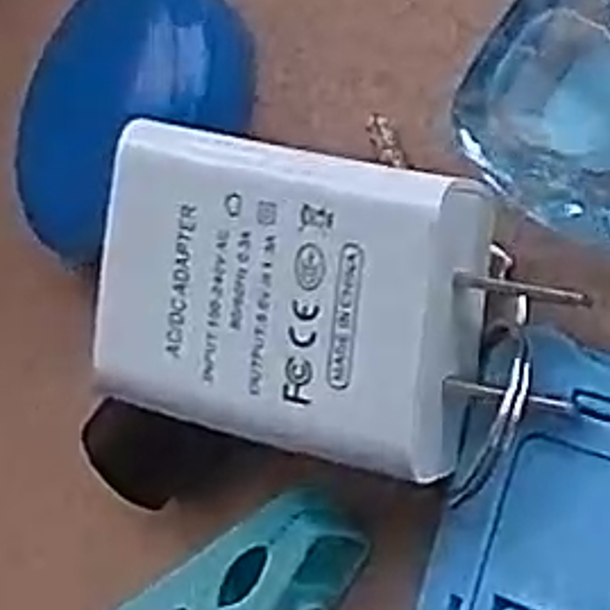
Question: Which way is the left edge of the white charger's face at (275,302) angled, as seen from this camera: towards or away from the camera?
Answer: away

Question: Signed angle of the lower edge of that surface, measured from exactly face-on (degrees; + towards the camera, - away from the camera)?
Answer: -1

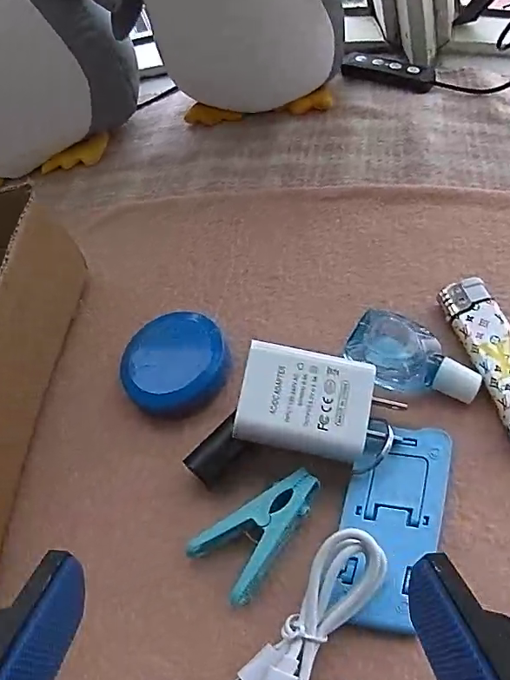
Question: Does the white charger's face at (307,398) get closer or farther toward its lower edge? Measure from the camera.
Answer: closer

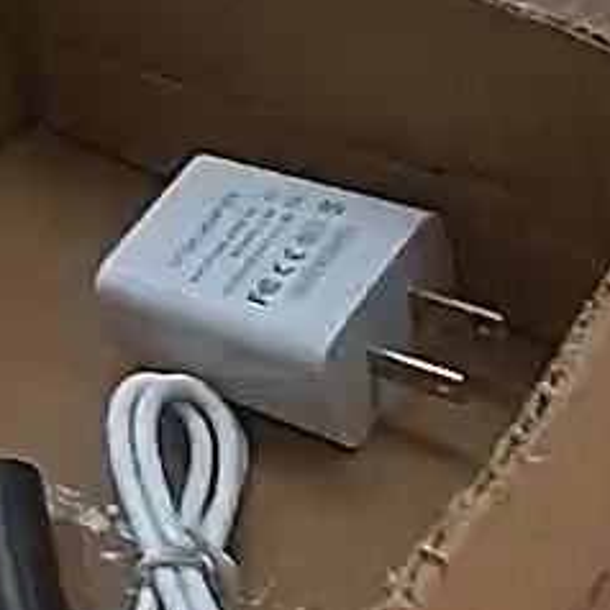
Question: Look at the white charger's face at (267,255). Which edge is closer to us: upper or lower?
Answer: lower

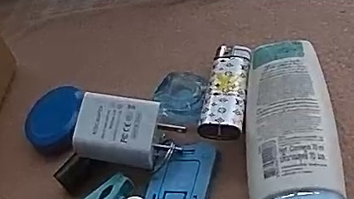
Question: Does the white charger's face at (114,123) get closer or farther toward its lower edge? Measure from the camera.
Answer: closer

